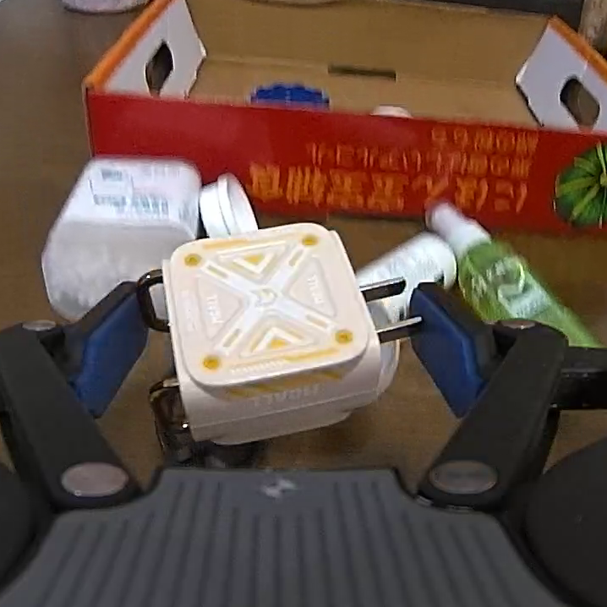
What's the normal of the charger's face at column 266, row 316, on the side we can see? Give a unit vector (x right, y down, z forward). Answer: [0.02, -0.57, -0.82]
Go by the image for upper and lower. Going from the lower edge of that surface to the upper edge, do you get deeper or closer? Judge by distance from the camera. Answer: deeper
